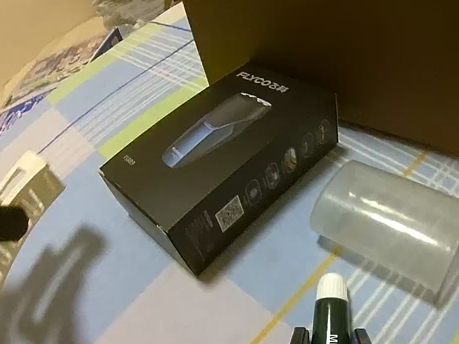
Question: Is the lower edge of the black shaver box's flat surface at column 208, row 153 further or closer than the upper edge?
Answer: closer

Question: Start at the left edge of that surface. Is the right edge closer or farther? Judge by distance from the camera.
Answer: closer

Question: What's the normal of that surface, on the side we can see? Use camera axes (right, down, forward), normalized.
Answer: (-0.23, -0.69, -0.69)

